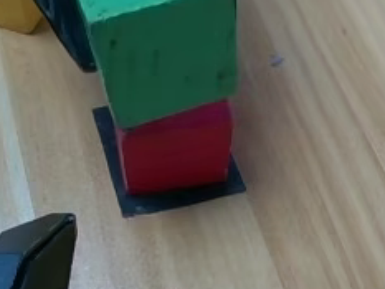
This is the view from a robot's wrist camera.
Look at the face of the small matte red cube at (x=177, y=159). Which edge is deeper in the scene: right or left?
Right

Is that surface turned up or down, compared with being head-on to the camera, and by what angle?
Down by 55°

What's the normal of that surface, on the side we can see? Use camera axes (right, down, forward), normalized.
(0.21, 0.79, -0.57)

